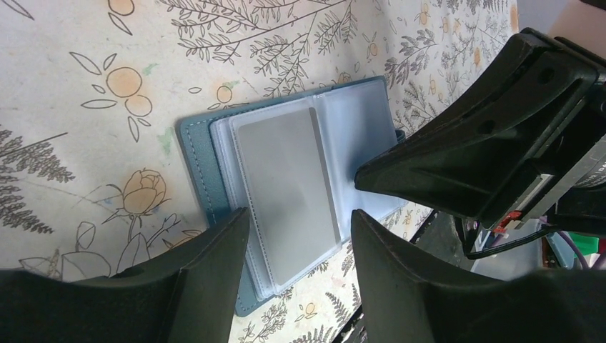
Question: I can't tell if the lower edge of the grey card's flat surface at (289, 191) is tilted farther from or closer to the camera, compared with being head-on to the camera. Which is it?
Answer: farther

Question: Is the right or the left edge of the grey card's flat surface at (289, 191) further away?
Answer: right

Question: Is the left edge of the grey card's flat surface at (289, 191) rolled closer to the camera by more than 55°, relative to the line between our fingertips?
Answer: nope

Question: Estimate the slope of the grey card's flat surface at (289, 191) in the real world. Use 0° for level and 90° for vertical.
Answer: 4°

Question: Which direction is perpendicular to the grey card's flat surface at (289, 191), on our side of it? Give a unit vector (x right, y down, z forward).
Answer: (0.63, 0.08, -0.78)

